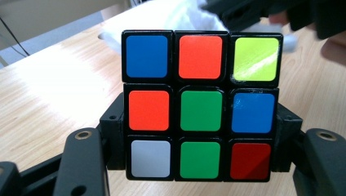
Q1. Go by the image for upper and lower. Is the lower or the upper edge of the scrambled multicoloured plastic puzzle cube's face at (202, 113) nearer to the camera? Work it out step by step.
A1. Normal (right, down, forward): [-0.06, 0.19, -0.98]
Result: The upper edge.

